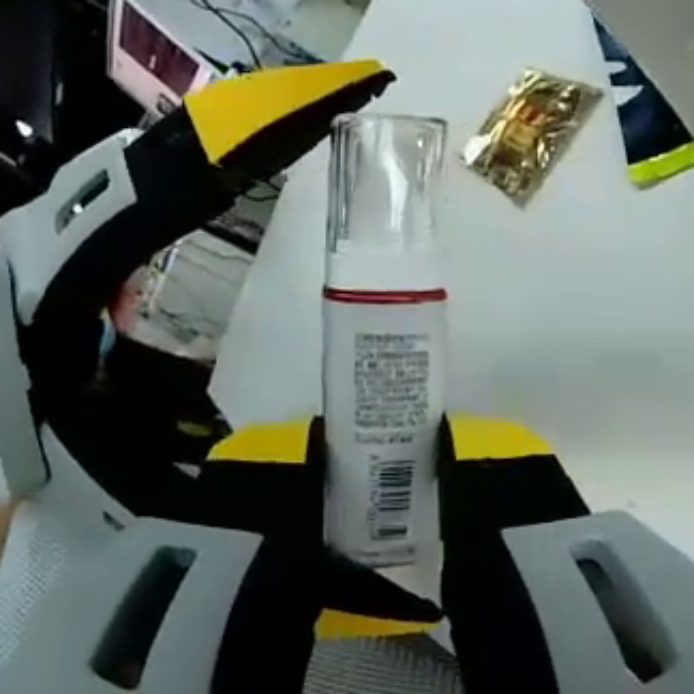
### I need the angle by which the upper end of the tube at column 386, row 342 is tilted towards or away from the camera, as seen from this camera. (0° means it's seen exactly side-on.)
16° towards

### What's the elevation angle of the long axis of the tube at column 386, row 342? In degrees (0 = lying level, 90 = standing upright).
24°

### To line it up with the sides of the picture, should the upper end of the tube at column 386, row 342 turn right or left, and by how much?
0°

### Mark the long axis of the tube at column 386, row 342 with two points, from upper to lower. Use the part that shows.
column 384, row 114 and column 387, row 566

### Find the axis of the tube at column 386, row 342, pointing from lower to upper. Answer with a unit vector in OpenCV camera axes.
[-0.01, -0.98, -0.22]

